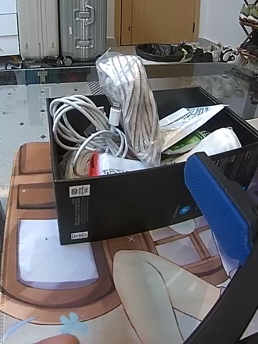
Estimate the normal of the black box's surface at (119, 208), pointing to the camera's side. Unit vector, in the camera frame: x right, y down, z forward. [0.32, 0.65, -0.69]
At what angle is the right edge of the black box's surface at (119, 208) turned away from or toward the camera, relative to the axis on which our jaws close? Away by 9 degrees
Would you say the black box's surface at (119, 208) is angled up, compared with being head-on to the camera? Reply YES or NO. NO
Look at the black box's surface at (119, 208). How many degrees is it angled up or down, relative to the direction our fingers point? Down by 6 degrees
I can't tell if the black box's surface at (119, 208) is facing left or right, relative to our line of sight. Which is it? Right
